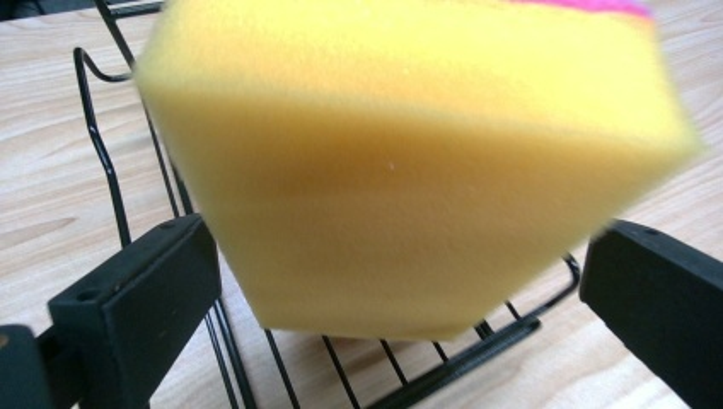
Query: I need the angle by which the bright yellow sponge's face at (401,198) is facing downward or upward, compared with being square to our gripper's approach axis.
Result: 40 degrees down
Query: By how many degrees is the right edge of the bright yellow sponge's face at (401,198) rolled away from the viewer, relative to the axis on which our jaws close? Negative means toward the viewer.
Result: -2
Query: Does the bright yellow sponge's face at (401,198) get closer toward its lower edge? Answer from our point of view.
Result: no
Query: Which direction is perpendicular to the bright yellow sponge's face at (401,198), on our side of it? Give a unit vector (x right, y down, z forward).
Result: x=-0.04, y=0.84, z=-0.54
